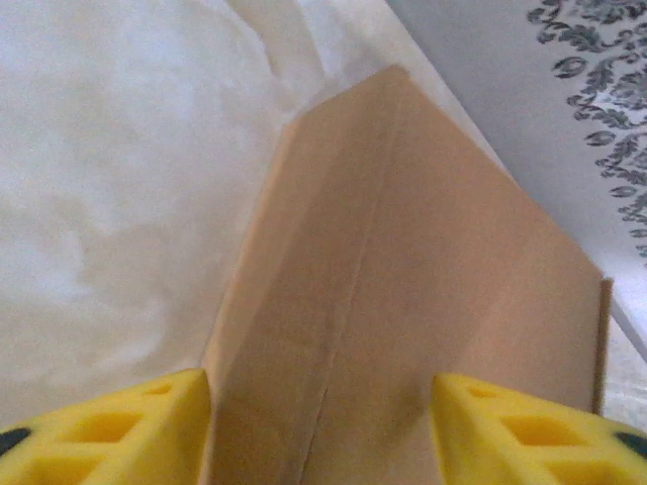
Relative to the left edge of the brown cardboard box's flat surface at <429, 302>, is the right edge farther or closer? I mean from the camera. Farther.
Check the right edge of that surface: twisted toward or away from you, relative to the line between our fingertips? Away.
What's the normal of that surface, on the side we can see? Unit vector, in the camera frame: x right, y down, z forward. x=0.62, y=-0.07, z=-0.78
